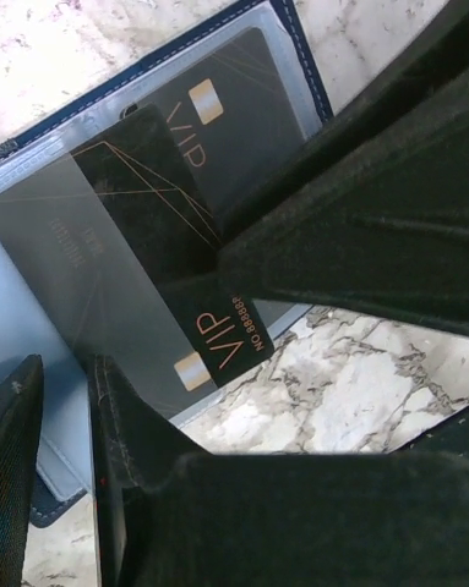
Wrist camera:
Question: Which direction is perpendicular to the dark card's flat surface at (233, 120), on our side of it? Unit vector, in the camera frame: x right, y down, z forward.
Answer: x=0.58, y=0.10, z=-0.81

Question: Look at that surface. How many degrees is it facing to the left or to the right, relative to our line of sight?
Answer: right by 36°

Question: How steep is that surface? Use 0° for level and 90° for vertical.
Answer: 3°

